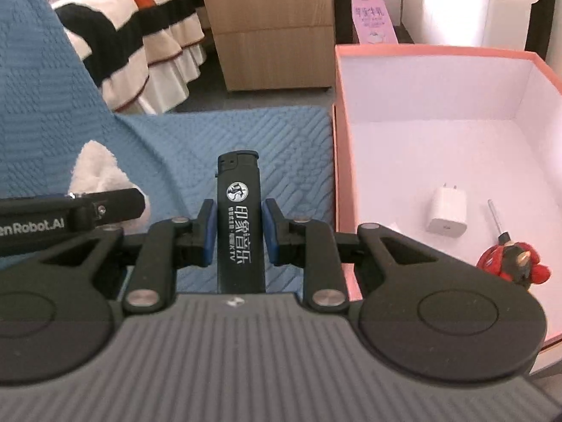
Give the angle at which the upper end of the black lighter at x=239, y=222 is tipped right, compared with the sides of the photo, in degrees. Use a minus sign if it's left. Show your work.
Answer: Ends: upper x=237, y=150; lower x=242, y=294
Result: -2
